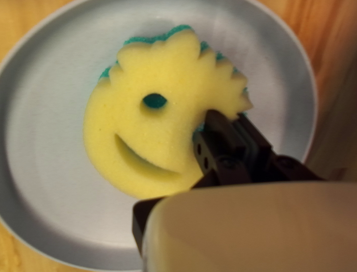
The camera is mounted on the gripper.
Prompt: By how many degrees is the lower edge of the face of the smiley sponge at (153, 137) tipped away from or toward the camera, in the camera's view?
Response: 24° away

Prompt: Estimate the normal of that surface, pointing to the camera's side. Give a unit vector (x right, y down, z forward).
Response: x=0.17, y=0.40, z=-0.90

